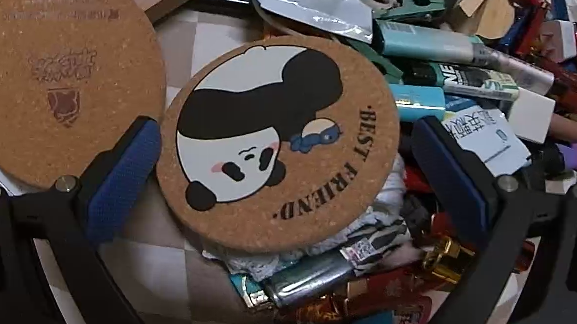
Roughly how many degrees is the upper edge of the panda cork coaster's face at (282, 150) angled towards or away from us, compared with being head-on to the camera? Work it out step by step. Normal (right, down, forward): (-0.18, -0.28, -0.94)
Result: 19 degrees away.
